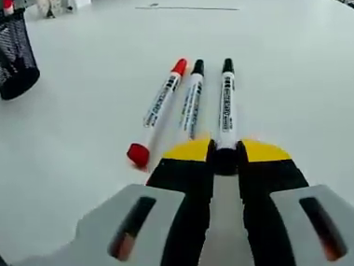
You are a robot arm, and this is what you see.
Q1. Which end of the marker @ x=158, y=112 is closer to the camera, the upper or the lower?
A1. lower

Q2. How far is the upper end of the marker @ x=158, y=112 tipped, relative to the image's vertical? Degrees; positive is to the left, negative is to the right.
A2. -24

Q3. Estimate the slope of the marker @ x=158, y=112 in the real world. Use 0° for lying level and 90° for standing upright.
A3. 1°

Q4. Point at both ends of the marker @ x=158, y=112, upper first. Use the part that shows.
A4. x=183, y=58 and x=135, y=165

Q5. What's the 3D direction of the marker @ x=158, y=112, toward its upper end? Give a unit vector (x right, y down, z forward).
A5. (0.24, -0.76, 0.61)

